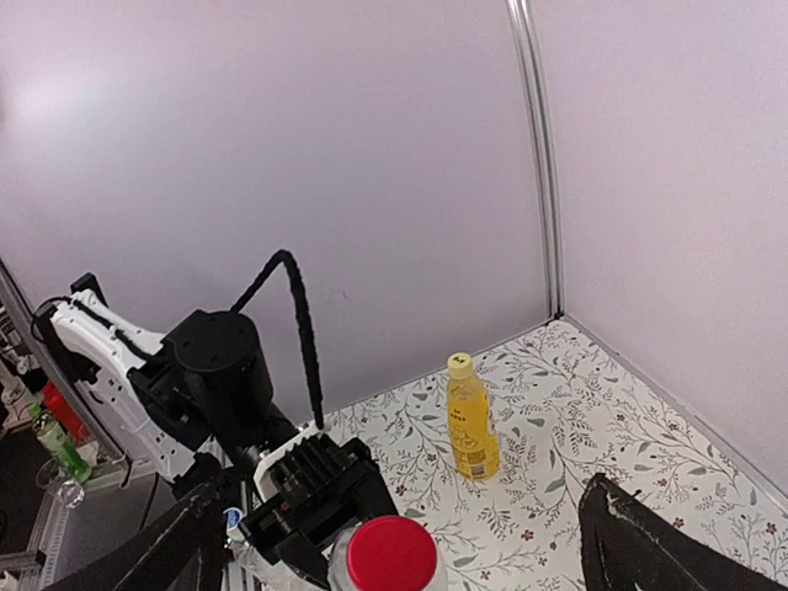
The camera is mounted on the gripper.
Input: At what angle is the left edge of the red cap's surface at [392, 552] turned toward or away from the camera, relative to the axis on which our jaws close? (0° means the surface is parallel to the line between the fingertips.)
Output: toward by 8 degrees
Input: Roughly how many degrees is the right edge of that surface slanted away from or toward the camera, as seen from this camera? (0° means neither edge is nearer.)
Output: away by 6 degrees
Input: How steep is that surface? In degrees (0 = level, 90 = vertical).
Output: 27 degrees
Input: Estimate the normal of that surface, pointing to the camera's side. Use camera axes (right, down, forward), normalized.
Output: x=0.11, y=-0.66, z=-0.74
